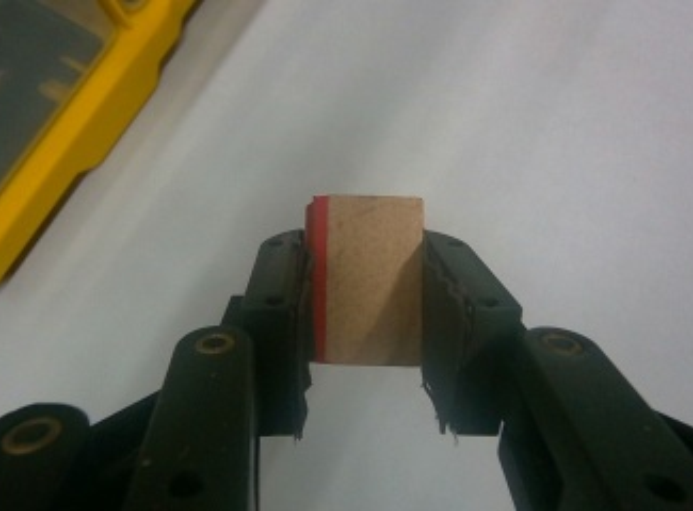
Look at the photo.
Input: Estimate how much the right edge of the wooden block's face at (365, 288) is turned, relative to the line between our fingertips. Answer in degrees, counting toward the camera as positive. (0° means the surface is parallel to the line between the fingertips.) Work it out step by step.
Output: Normal (right, down, forward): (0.06, 0.05, -1.00)
Line between the fingertips: (1.00, 0.01, 0.06)
Result: 0
